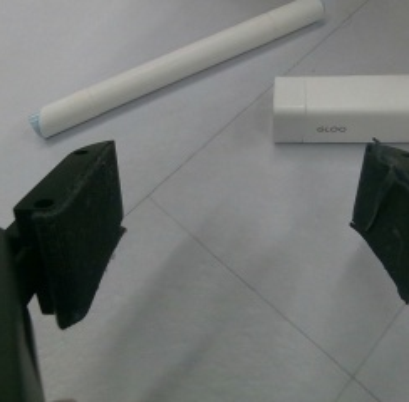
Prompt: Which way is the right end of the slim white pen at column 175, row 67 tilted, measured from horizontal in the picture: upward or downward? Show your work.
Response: Ends: right column 322, row 6; left column 33, row 126
Result: Upward

